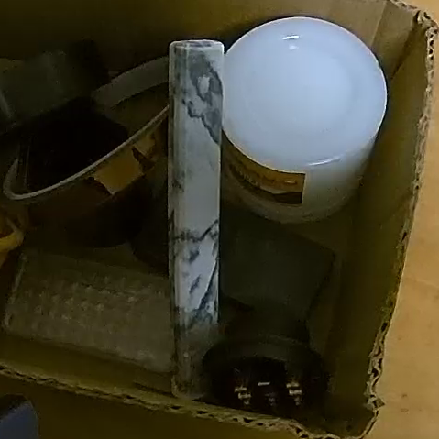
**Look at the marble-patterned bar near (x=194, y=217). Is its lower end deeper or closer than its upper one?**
Deeper

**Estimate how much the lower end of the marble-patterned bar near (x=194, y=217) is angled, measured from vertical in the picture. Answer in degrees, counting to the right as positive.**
1

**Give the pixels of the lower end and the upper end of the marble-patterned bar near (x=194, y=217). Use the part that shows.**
(x=198, y=394) and (x=194, y=40)

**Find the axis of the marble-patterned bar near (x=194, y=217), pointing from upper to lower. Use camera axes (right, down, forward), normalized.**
x=0.00, y=0.94, z=0.33

